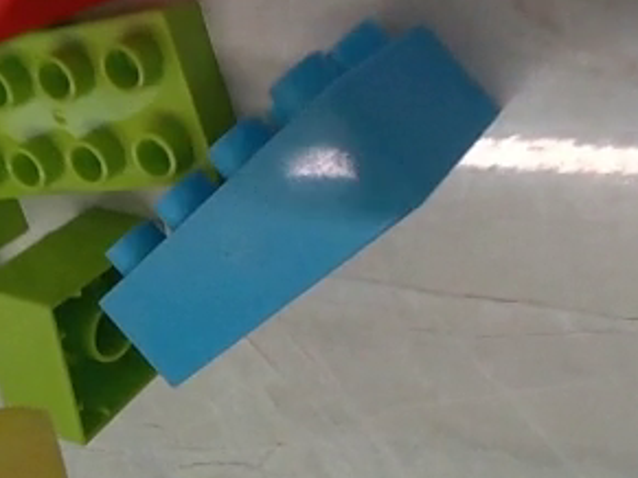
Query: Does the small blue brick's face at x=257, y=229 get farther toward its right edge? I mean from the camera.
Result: Nope
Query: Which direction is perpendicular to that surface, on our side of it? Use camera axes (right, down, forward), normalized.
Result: [-0.45, 0.50, -0.74]
